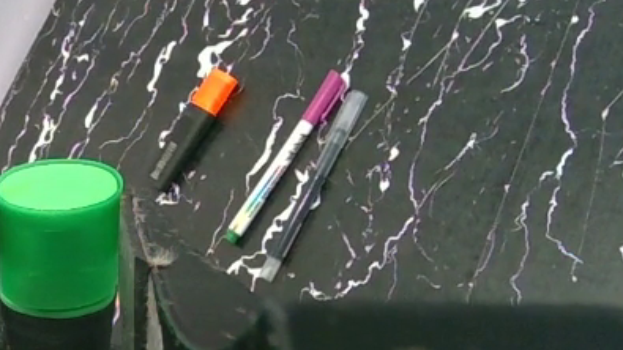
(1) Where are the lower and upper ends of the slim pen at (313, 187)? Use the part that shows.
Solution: (267, 280) and (360, 92)
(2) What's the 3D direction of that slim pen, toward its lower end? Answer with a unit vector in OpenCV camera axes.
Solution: (-0.43, 0.88, -0.19)
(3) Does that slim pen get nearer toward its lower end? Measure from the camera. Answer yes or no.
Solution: yes
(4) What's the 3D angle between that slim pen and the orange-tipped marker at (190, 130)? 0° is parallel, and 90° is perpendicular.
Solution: 11°
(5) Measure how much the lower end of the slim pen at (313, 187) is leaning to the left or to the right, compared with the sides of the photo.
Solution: to the left by 26°
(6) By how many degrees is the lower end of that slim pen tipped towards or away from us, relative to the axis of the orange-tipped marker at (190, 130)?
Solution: towards us by 10°
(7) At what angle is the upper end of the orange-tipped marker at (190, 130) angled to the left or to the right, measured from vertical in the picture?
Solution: to the right by 31°
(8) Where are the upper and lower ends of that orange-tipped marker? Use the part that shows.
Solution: (226, 72) and (155, 188)
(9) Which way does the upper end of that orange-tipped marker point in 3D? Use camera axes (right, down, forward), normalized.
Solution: (0.52, -0.85, 0.02)
